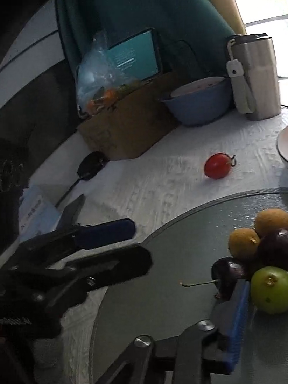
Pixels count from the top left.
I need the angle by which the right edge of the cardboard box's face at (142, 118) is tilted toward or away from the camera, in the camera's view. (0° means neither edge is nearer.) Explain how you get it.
Normal (right, down, forward): (0.56, 0.11, -0.82)
Result: Away from the camera by 33°
